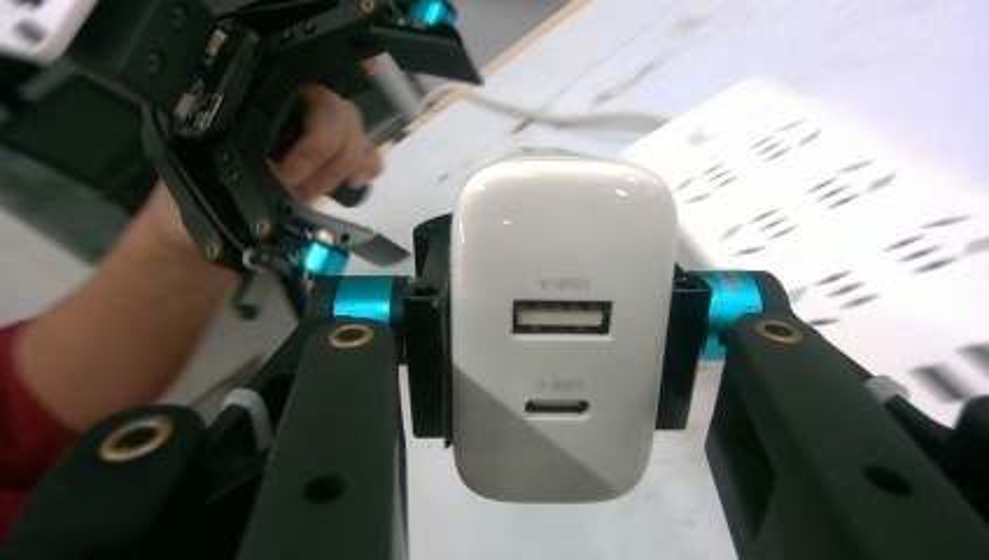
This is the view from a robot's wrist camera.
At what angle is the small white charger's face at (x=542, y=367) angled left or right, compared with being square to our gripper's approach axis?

Left by 2 deg

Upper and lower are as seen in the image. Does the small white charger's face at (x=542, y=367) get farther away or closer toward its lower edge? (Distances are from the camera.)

Farther away

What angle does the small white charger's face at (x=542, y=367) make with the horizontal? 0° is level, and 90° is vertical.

62 deg

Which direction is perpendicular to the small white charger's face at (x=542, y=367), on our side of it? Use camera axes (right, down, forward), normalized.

(-0.02, 0.24, -0.97)

